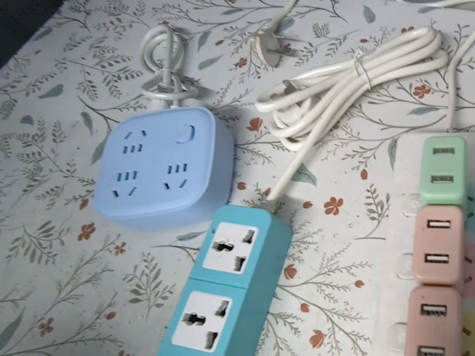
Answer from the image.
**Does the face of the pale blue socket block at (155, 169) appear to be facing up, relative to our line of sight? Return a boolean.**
true

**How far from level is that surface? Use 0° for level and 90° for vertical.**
5 degrees

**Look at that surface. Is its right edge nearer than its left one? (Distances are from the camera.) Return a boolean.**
true

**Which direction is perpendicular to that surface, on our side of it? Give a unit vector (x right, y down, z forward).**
[-0.51, -0.46, -0.73]

